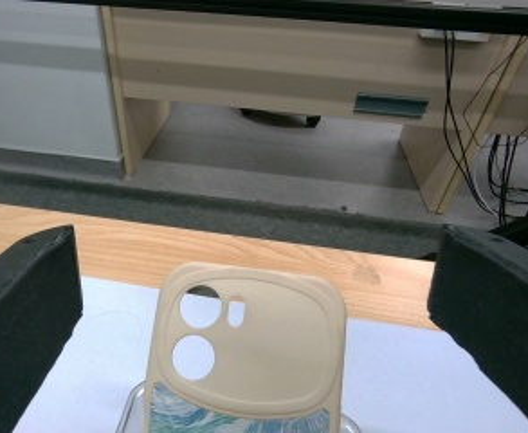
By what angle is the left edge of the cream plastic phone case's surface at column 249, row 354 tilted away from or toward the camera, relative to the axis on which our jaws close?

away from the camera by 6 degrees

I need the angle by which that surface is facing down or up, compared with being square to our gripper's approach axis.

up by 31 degrees

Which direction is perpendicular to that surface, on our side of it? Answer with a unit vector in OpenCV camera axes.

x=0.01, y=-0.23, z=-0.97

